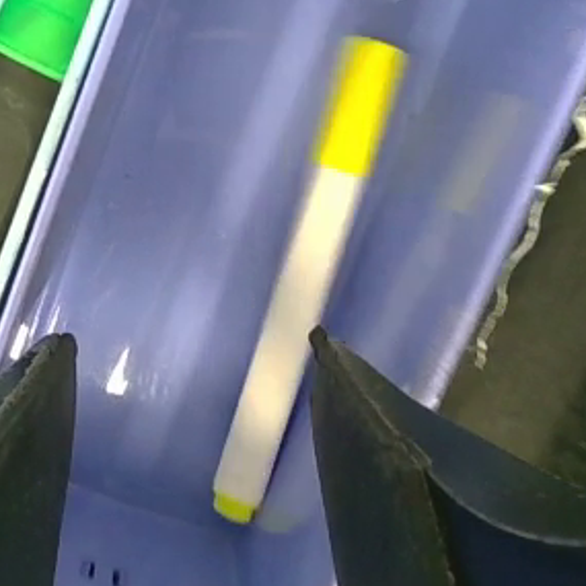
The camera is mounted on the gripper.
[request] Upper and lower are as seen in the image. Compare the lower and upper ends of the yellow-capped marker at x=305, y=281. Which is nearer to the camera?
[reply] Upper.
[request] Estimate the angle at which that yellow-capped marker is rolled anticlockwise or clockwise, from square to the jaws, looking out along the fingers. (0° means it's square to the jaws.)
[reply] Clockwise by 21°.
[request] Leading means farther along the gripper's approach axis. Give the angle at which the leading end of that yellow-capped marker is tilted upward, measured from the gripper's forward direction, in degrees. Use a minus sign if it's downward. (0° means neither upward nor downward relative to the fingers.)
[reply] 51
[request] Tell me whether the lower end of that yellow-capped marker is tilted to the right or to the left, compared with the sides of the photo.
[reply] Left.
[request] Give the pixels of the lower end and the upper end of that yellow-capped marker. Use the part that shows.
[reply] x=228, y=519 and x=382, y=42
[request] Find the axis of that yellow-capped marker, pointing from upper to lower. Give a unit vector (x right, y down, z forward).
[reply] [-0.30, 0.93, 0.20]
